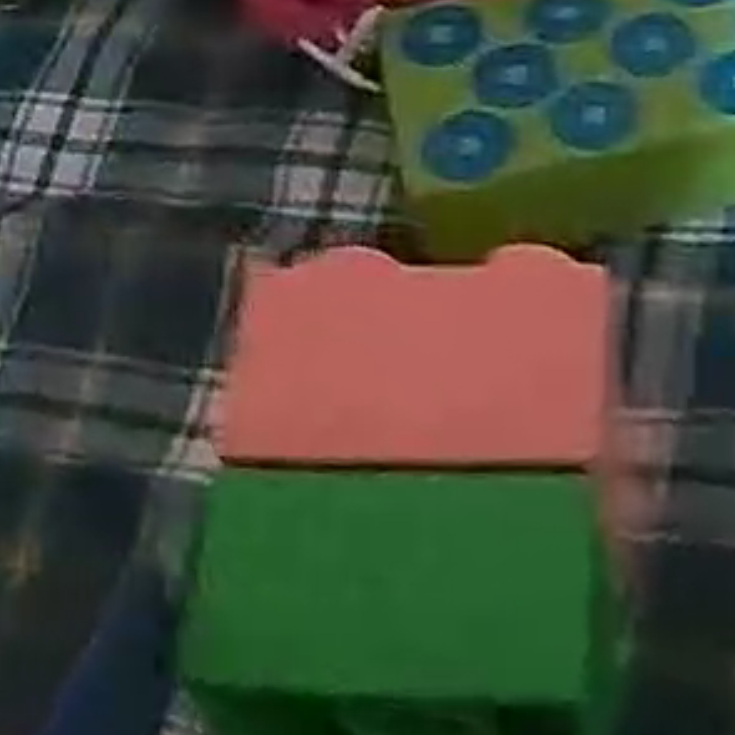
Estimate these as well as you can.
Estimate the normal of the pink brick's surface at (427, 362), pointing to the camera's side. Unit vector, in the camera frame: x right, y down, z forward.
(-0.22, -0.51, -0.83)
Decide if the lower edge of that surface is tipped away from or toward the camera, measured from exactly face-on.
toward the camera
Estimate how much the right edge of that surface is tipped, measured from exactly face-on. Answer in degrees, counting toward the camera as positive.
13
